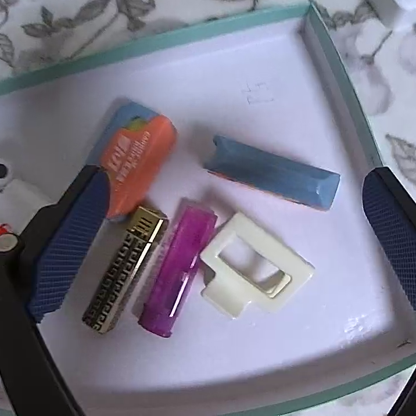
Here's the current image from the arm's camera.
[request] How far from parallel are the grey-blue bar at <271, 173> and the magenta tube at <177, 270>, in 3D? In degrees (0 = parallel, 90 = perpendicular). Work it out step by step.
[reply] Ends: left <208, 149>; right <335, 195>
Axis, right to left (right, down, forward): x=-0.92, y=-0.37, z=0.08
Other ends: upper <201, 206>; lower <153, 333>
Other axis, lower to upper: x=0.34, y=-0.94, z=0.05
Result: 88 deg.
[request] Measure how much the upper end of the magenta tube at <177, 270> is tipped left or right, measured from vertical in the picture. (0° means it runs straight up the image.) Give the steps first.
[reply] Ends: upper <201, 206>; lower <153, 333>
Result: 21 deg right.
